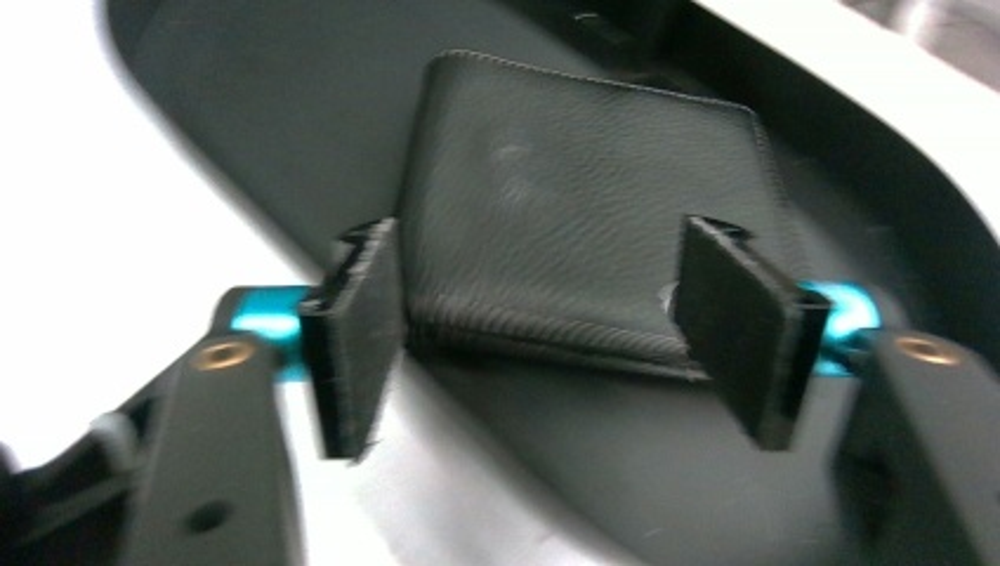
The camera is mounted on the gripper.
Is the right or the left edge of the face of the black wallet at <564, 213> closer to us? the left edge
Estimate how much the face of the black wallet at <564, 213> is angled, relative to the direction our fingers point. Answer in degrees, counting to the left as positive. -7
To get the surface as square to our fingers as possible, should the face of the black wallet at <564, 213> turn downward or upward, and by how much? turn it 41 deg downward
